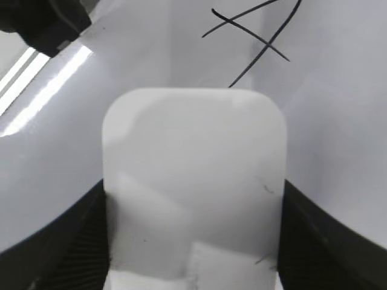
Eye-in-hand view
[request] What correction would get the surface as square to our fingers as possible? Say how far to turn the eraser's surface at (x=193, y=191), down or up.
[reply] Turn it 20° down.
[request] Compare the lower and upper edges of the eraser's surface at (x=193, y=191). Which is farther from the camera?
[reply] Lower.
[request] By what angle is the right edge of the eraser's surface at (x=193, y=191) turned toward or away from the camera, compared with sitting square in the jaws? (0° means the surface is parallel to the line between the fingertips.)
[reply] 4° toward.
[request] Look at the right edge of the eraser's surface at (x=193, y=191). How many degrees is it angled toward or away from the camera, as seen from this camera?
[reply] 3° toward.
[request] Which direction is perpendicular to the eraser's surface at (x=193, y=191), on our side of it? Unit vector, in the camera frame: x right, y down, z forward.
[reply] [-0.05, 0.11, -0.99]
